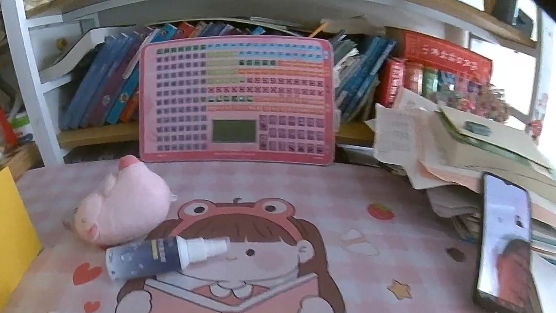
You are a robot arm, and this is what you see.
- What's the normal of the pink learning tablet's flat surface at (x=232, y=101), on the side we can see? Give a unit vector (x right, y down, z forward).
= (0.03, -0.01, -1.00)
